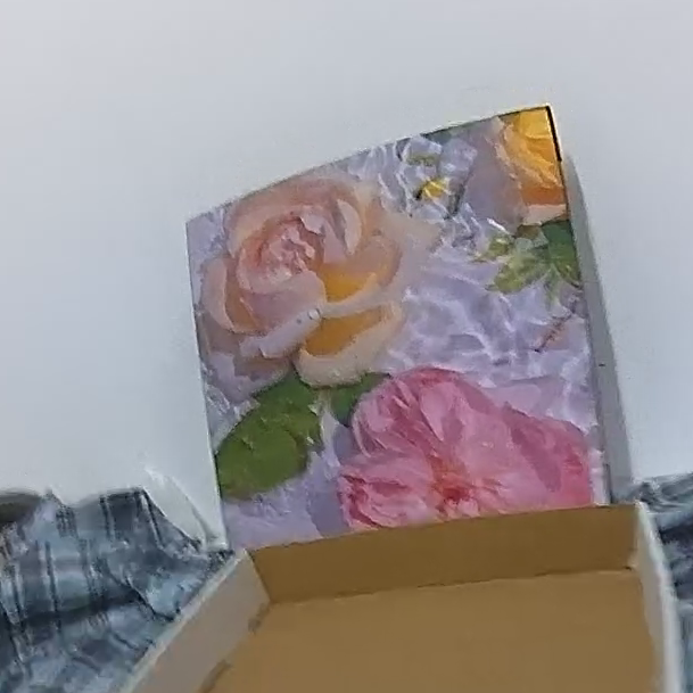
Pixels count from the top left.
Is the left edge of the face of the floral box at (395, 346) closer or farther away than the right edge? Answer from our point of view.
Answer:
farther away
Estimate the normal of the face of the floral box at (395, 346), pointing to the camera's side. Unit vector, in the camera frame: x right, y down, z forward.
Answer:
x=-0.48, y=-0.10, z=-0.87
